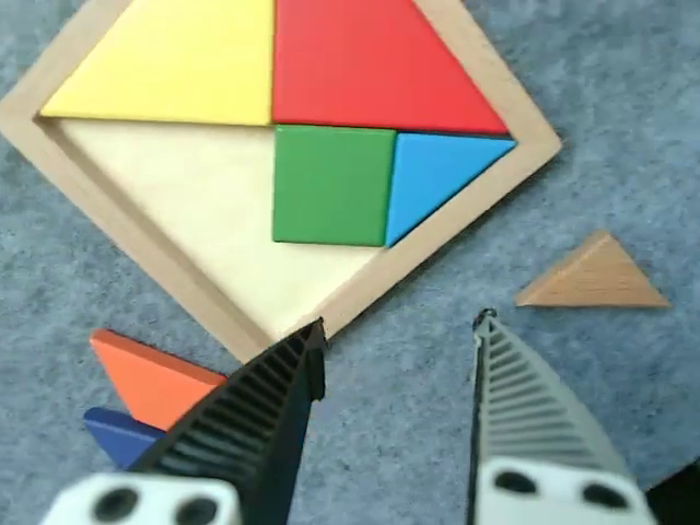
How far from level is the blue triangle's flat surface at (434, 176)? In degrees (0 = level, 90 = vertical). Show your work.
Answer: Normal (right, down, forward): (-0.05, 0.28, -0.96)
Up: (-0.04, 0.30, -0.95)
Result: 1 degree
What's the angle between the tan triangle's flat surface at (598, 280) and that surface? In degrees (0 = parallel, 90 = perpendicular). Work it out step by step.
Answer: Normal (right, down, forward): (-0.09, 0.32, -0.94)
Other normal: (-0.05, 0.28, -0.96)
Result: 3 degrees
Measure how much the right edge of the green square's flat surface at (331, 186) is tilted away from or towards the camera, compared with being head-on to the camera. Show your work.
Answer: Normal (right, down, forward): (-0.06, 0.30, -0.95)
Result: towards by 5 degrees
